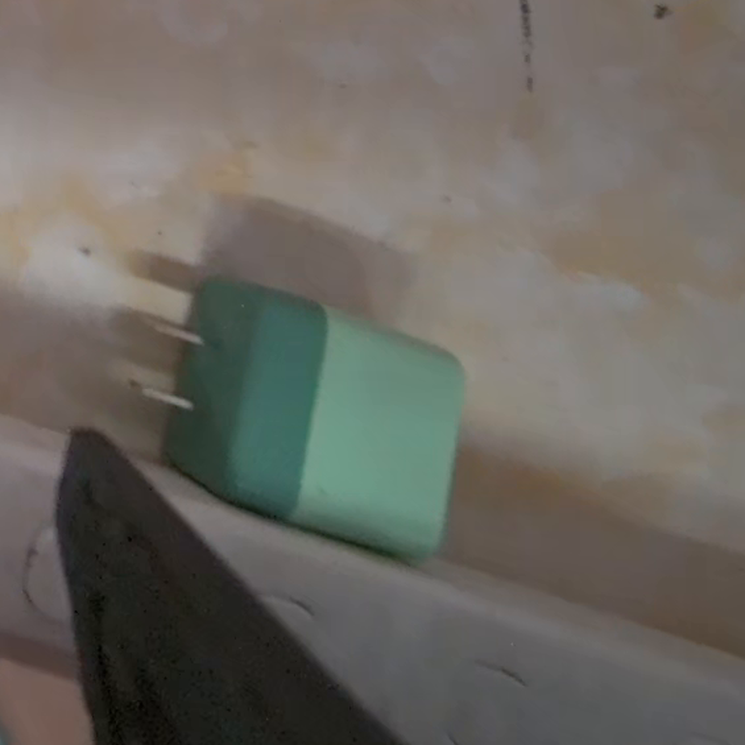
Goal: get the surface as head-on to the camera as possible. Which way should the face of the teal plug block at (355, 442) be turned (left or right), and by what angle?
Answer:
Turn it 37 deg left.
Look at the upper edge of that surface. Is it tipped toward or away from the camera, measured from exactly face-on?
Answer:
Toward.
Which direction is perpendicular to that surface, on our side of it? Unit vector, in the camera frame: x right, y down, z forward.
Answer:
x=0.60, y=0.18, z=-0.78
